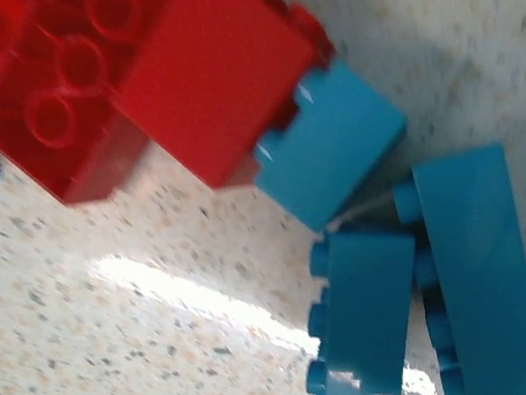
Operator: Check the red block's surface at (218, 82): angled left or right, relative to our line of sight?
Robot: left
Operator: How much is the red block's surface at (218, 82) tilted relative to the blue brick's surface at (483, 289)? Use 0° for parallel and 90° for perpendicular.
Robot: 1°
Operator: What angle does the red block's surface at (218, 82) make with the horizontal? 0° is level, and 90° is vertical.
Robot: 2°
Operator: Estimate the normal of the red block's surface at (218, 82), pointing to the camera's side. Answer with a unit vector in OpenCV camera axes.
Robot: x=-0.28, y=0.09, z=-0.96
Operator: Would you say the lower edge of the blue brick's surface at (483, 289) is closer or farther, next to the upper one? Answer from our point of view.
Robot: farther
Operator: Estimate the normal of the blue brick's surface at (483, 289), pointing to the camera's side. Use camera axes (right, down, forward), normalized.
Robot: x=-0.29, y=0.08, z=-0.95
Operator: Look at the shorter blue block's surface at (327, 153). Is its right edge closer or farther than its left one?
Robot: closer
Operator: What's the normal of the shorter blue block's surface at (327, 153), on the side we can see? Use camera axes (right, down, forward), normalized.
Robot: x=-0.30, y=0.14, z=-0.94
